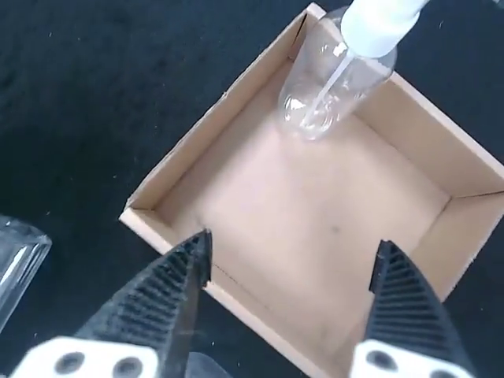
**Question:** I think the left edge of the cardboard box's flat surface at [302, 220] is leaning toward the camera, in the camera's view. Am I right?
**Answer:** yes

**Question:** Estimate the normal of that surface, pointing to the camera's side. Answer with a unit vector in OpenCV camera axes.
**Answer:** [0.09, -0.09, -0.99]

